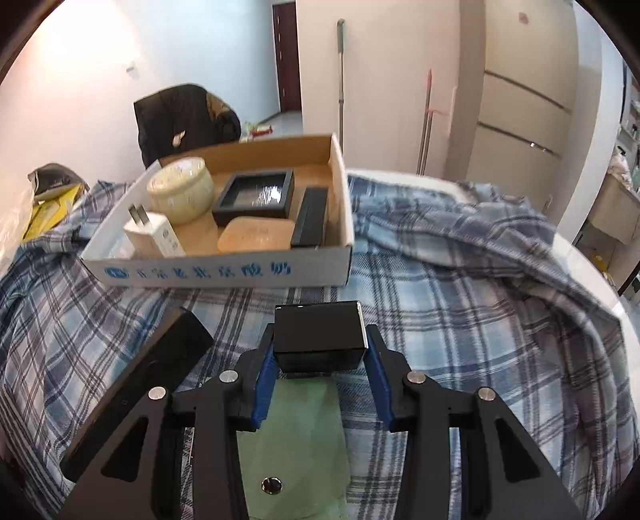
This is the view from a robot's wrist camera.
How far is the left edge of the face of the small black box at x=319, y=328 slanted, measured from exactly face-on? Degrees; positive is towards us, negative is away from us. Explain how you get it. Normal (right, down, forward): x=-0.03, y=-0.67, z=-0.74
Result: -2
